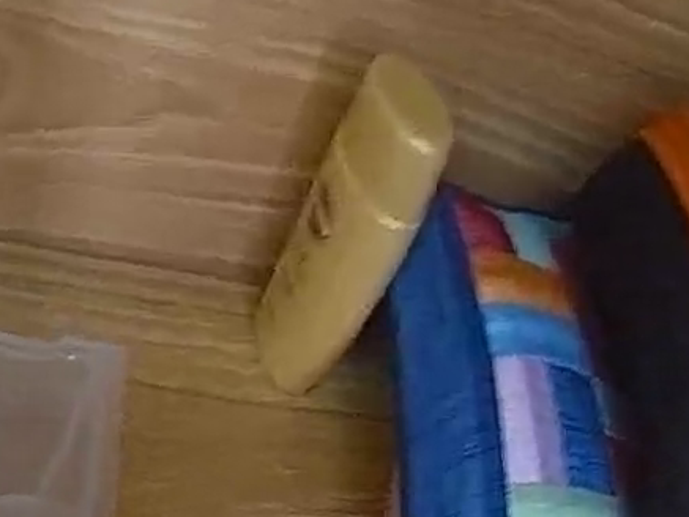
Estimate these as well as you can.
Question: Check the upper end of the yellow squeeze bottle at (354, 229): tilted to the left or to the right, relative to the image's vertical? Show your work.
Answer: Ends: upper (425, 70); lower (270, 381)
Result: right

